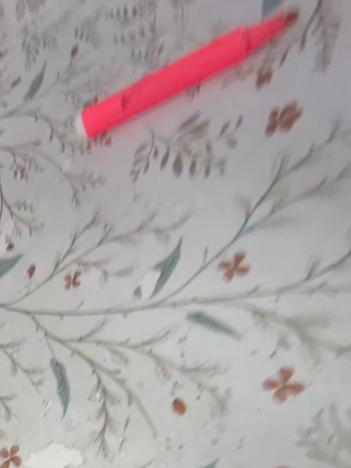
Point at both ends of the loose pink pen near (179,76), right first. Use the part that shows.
(296,14) and (82,128)

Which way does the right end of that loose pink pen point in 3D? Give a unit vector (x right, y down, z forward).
(0.95, -0.30, -0.08)

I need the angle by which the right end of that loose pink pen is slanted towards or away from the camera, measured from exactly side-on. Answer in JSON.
{"direction": "towards", "degrees": 1}

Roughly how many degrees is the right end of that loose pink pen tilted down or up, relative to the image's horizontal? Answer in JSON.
{"direction": "up", "degrees": 28}

